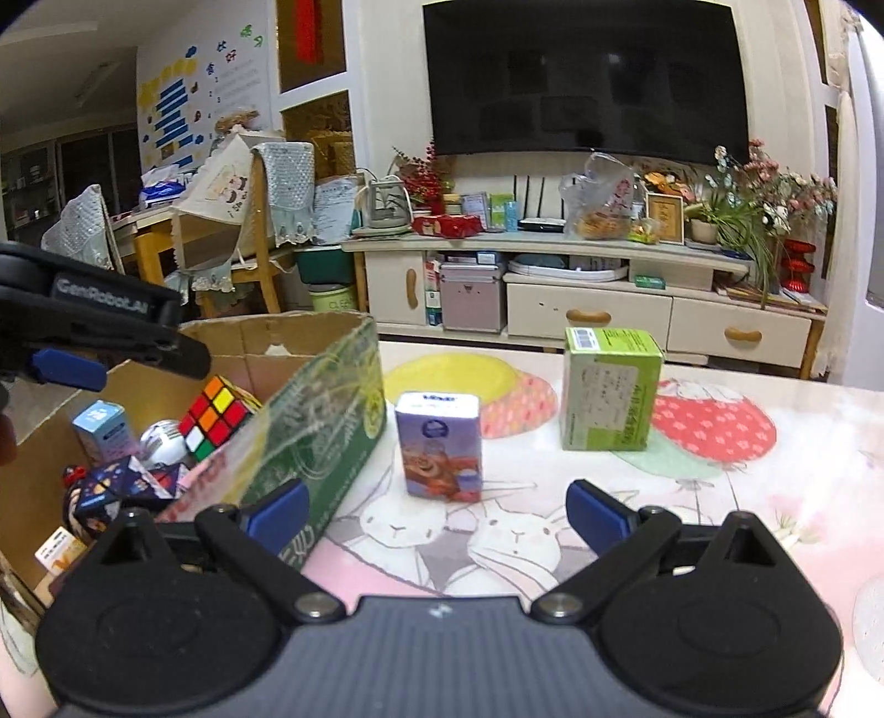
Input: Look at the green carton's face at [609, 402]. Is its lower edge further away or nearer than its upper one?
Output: further away
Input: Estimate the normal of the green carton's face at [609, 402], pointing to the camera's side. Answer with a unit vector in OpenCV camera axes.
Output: x=-0.19, y=0.41, z=-0.89
